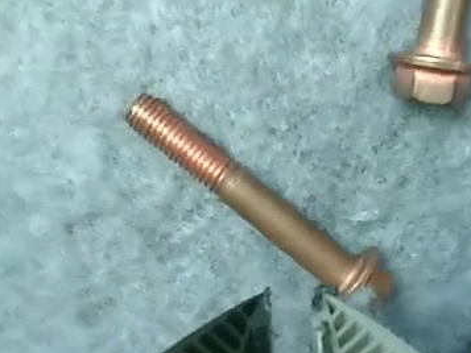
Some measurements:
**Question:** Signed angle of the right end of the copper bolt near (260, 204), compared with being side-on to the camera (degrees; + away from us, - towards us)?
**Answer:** 0

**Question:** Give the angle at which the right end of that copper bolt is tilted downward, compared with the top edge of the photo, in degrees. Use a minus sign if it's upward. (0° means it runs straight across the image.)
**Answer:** 38

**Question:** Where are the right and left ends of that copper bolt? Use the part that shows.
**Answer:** (384, 303) and (132, 102)

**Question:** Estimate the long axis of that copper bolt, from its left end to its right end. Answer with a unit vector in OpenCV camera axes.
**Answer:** (0.78, 0.62, -0.06)

